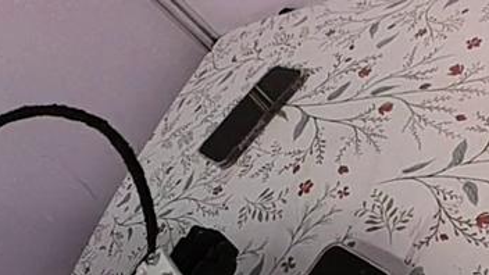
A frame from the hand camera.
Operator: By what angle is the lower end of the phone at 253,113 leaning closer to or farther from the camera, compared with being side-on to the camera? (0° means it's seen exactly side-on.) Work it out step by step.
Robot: Ends: lower 211,161; upper 295,66
Axis, upper to lower (right, down, forward): x=-0.63, y=0.76, z=-0.16
Result: Closer by 12°
